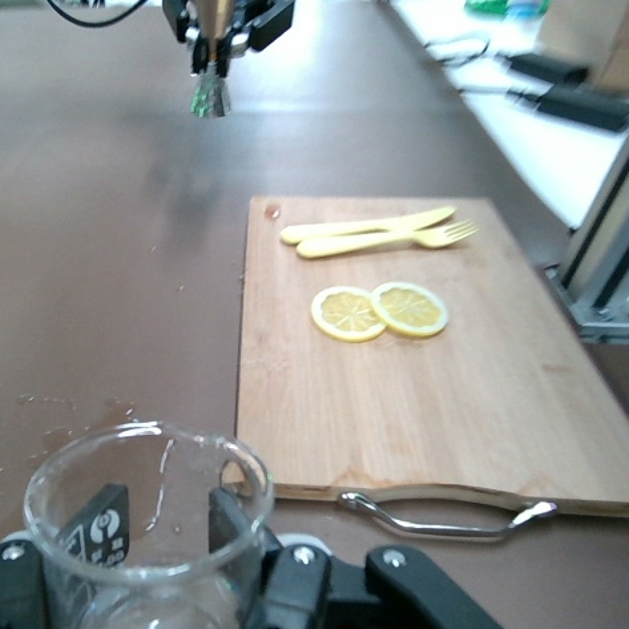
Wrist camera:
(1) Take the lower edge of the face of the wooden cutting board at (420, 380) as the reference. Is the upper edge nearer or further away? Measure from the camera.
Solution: further away
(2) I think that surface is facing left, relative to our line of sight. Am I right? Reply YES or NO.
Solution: NO
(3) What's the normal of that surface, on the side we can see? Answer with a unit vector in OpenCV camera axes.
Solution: [0.10, -0.74, -0.66]
